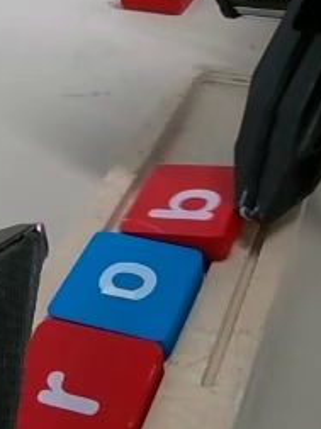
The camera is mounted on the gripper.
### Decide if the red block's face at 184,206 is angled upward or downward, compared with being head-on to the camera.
up

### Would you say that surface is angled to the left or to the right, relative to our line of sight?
left

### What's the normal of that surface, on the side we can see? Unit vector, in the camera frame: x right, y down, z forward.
(-0.16, -0.76, -0.64)

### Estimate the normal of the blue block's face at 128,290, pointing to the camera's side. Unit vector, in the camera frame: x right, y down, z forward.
(-0.06, -0.76, -0.65)

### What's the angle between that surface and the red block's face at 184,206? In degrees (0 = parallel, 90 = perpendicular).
6 degrees

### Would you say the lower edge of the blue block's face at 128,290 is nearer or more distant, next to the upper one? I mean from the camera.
nearer

